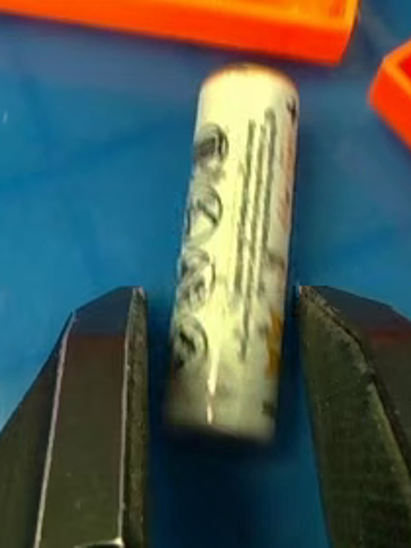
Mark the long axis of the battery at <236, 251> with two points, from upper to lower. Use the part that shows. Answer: <256, 65> and <215, 436>
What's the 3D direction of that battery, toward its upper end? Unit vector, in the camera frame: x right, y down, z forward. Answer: (0.12, -0.94, 0.33)
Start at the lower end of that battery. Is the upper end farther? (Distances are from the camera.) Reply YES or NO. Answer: YES
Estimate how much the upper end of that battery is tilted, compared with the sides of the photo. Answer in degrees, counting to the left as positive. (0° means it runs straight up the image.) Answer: -6
